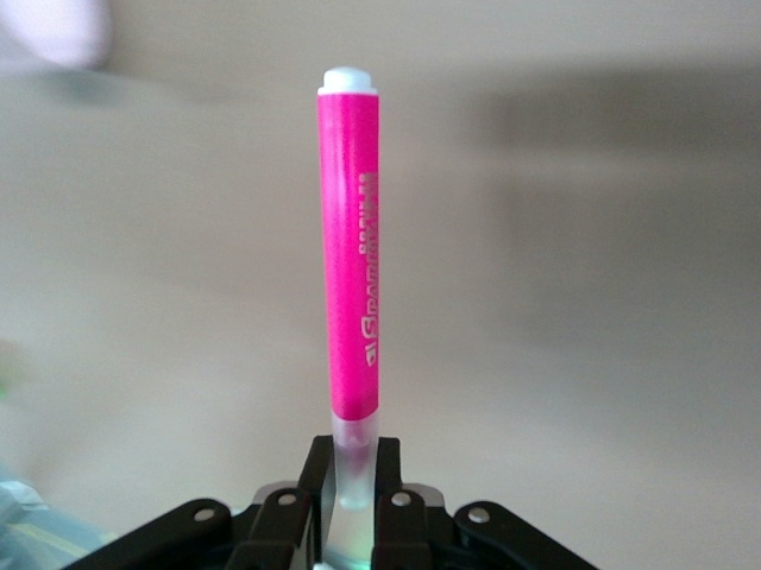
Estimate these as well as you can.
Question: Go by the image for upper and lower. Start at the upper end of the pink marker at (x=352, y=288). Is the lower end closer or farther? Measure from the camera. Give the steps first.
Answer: Ends: lower (x=357, y=508); upper (x=347, y=68)
Axis, upper to lower (right, down, forward): (0.00, 0.91, 0.42)
Result: farther

